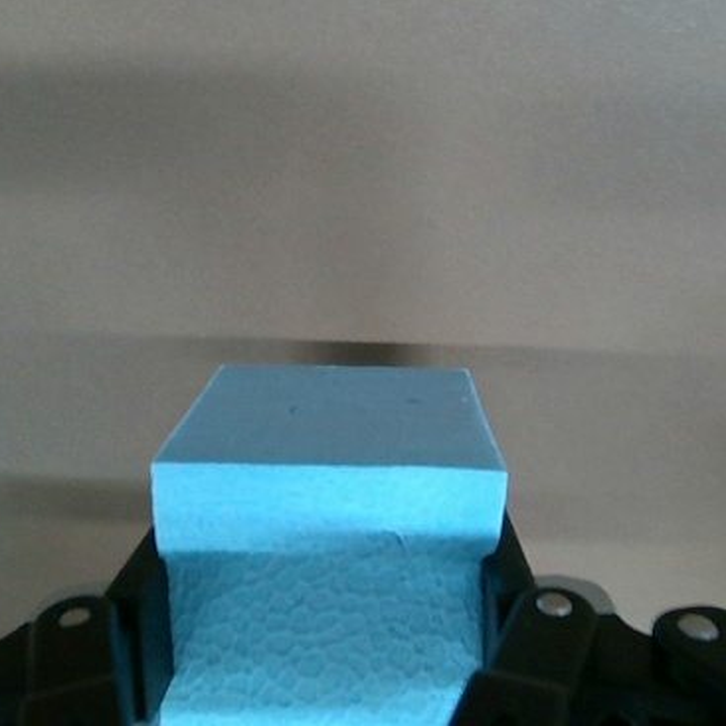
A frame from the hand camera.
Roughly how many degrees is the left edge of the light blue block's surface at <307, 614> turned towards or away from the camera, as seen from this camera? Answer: Away by 4°
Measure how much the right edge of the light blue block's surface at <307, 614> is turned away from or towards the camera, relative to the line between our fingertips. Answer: Away by 1°
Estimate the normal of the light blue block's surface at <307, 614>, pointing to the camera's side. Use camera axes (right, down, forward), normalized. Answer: [0.00, 0.02, -1.00]
